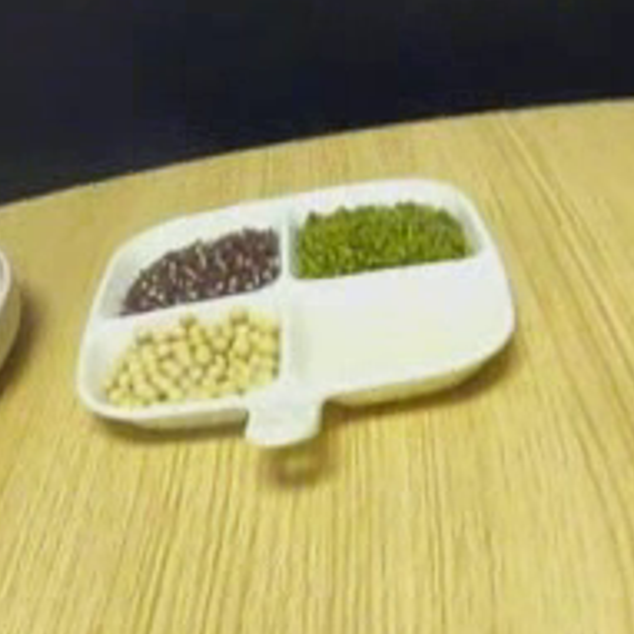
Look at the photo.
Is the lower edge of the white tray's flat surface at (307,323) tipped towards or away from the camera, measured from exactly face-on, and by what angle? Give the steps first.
Normal (right, down, forward): x=-0.24, y=-0.82, z=-0.52
Result: towards by 57 degrees
